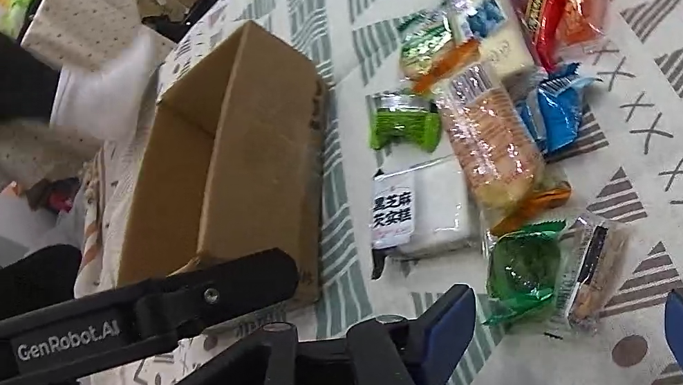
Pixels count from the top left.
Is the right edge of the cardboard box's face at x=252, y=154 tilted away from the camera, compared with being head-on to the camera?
yep
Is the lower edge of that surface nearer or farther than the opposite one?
nearer
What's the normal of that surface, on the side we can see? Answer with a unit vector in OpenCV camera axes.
(0.68, -0.34, -0.65)
